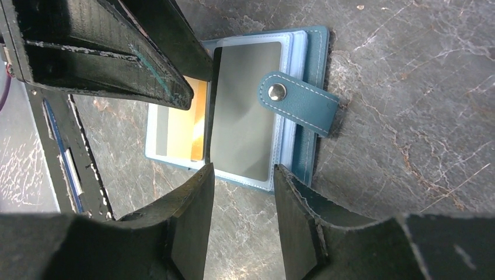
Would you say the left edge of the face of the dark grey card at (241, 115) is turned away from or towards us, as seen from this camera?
Away from us.

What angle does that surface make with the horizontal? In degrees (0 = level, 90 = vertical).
3 deg.

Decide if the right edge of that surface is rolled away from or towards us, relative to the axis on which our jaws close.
Towards us.

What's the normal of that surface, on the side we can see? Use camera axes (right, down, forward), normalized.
(-0.59, -0.02, -0.81)

